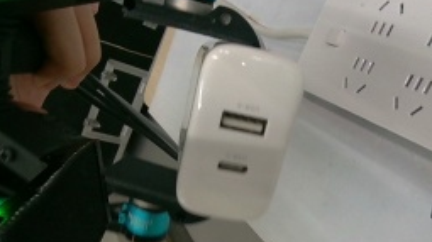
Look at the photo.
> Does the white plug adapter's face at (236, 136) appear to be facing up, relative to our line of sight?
no
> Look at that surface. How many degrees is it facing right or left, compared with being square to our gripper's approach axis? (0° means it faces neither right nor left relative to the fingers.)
right by 2 degrees
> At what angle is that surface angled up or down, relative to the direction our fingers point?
0 degrees
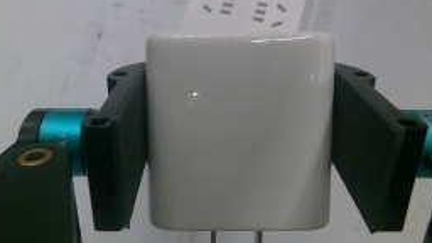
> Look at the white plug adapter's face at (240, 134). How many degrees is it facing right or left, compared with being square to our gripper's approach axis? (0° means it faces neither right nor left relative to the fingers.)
left by 3 degrees
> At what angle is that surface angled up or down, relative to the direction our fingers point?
up by 11 degrees
